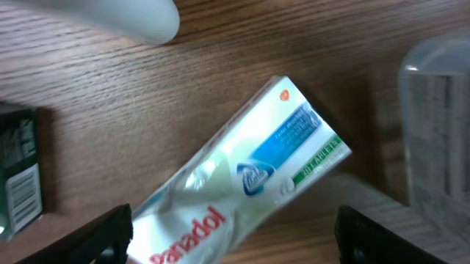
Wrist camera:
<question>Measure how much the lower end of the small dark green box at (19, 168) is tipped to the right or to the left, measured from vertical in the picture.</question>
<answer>right by 3 degrees</answer>
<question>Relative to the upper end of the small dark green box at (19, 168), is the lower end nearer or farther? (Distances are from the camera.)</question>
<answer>farther</answer>
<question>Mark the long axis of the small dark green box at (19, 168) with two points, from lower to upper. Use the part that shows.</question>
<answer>(22, 235) and (16, 104)</answer>
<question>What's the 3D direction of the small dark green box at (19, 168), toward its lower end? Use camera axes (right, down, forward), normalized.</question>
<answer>(-0.15, 0.96, 0.22)</answer>
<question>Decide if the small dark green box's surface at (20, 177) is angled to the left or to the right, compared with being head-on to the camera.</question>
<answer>right</answer>
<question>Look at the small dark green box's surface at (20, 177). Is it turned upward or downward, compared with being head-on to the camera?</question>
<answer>down</answer>
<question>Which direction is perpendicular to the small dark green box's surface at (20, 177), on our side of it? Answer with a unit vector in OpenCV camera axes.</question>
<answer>(0.99, 0.13, 0.07)</answer>
